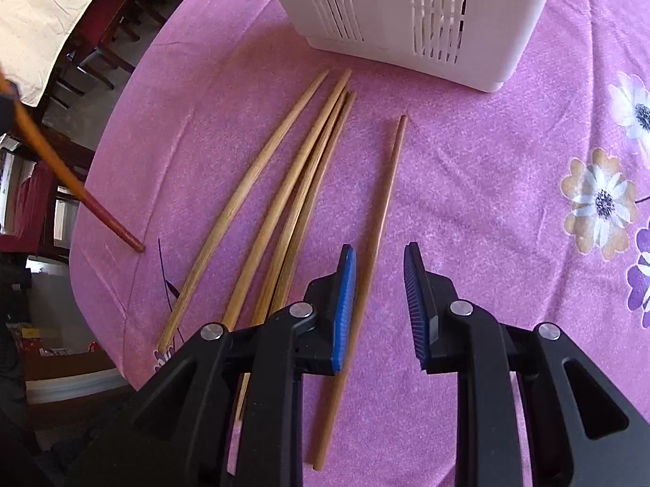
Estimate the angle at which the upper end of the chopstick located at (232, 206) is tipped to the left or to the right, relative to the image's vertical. 30 degrees to the right.
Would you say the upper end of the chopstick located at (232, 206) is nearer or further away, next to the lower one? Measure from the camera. Nearer.
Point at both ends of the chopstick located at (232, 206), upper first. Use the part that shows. (328, 69) and (161, 353)
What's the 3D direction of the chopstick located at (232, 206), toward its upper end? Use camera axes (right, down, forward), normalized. x=0.54, y=-0.82, z=-0.16
